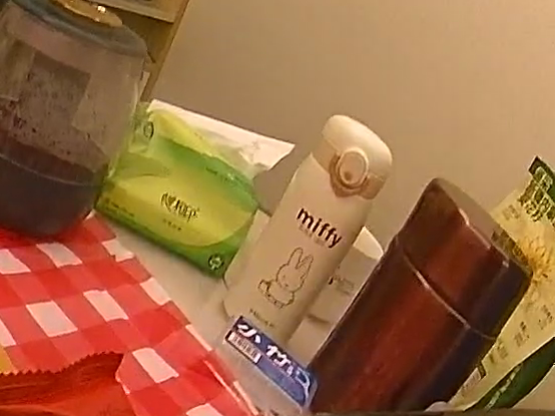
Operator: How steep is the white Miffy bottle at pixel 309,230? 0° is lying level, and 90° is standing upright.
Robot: 89°
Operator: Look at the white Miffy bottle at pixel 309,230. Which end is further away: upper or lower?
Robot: Lower
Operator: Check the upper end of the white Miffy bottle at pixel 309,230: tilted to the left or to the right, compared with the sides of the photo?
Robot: Right
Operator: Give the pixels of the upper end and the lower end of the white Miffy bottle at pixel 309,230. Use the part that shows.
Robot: 366,127 and 246,329
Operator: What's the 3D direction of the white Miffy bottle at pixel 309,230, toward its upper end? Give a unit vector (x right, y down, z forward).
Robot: [0.52, -0.80, -0.31]
